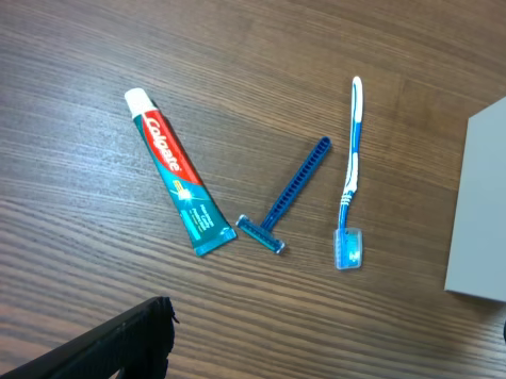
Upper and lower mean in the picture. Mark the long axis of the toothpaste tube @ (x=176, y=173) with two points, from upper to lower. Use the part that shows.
(x=133, y=89) and (x=216, y=248)

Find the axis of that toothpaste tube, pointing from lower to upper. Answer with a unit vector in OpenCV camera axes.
[-0.45, -0.89, 0.08]

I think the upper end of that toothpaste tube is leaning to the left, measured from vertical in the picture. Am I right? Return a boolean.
True

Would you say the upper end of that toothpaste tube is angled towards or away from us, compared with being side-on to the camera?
Away

